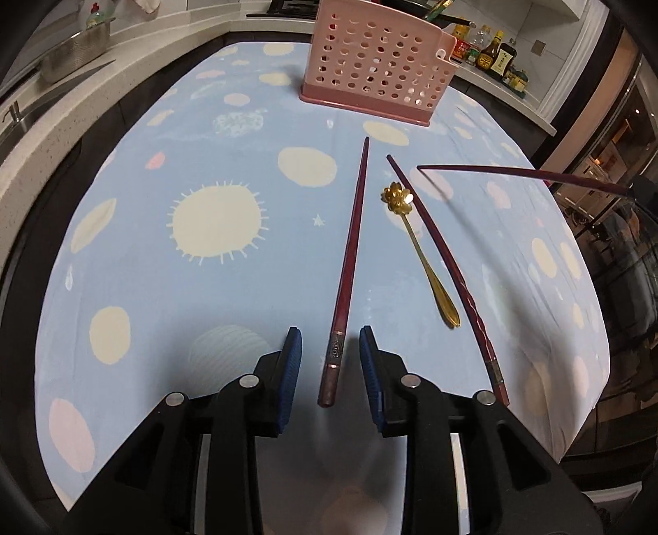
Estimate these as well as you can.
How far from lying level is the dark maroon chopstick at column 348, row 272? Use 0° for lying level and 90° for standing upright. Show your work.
Ends: upper column 367, row 137; lower column 325, row 407
Axis, lower to upper (right, down, forward): x=0.17, y=-0.85, z=0.51
Up: x=0.21, y=-0.47, z=-0.86
Result: 0°
